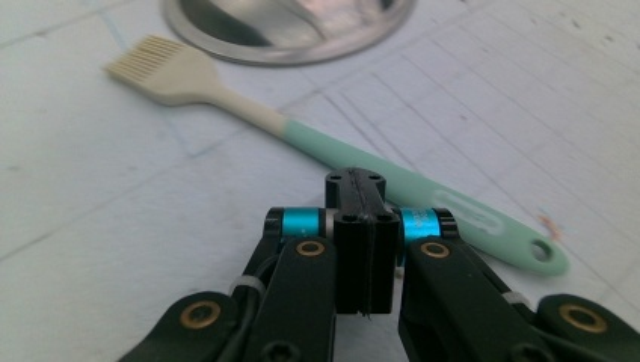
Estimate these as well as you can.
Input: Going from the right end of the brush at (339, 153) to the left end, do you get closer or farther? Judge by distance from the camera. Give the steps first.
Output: Ends: left (115, 44); right (569, 265)
Axis, right to left (right, down, forward): [-0.84, -0.44, 0.31]
Result: Farther.
